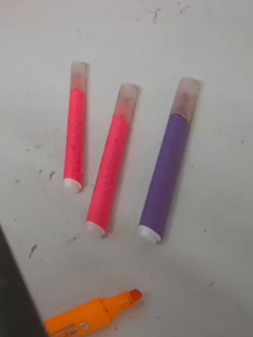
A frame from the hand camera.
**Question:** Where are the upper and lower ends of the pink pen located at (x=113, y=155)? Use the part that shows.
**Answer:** (x=130, y=83) and (x=95, y=233)

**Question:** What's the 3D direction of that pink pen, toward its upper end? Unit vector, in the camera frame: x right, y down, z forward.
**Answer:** x=0.25, y=-0.86, z=0.45

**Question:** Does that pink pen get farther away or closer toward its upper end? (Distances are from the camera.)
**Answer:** Farther away.

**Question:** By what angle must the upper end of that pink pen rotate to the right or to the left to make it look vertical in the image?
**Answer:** Turn it 13° to the left.

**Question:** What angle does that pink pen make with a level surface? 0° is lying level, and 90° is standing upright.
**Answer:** 1°.

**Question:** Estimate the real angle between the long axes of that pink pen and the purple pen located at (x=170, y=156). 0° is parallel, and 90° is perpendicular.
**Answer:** 5°.

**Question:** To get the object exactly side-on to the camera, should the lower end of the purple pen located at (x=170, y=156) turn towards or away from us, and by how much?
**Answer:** Turn it 30° away from us.

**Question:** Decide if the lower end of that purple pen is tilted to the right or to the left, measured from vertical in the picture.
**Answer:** To the left.

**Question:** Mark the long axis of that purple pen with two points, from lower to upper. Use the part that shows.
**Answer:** (x=148, y=240) and (x=190, y=77)

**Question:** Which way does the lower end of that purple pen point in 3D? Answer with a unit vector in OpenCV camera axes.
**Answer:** x=-0.33, y=0.83, z=-0.44

